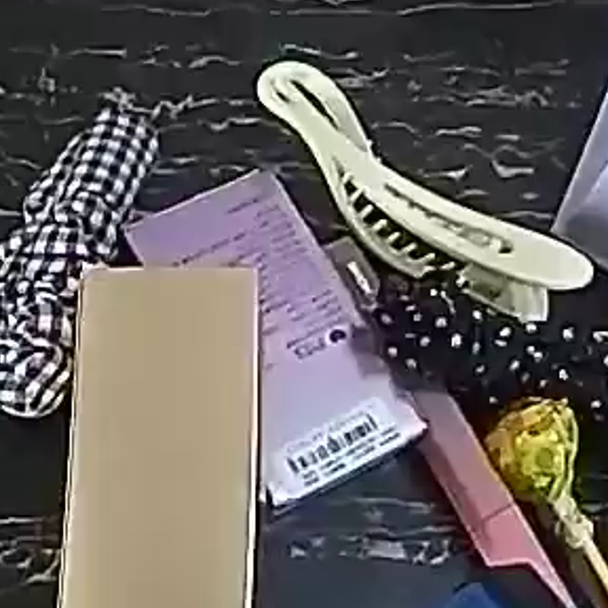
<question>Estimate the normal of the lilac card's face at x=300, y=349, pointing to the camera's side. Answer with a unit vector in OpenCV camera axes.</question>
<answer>x=0.25, y=-0.43, z=-0.87</answer>
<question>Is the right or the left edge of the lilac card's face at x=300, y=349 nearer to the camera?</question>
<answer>left</answer>
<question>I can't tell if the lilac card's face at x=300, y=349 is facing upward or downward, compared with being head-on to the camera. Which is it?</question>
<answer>up</answer>
